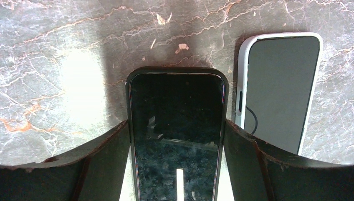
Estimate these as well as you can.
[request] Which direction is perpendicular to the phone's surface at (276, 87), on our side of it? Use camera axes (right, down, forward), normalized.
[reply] [0.21, 0.33, -0.92]
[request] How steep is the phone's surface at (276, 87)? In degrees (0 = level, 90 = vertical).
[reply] 1°.
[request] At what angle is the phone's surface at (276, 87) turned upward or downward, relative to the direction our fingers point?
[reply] 31° upward.
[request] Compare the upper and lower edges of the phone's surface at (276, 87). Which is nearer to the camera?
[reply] The upper edge.
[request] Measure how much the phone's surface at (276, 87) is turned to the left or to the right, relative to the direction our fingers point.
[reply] 15° to the right.
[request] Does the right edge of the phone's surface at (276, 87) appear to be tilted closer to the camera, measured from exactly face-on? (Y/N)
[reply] N
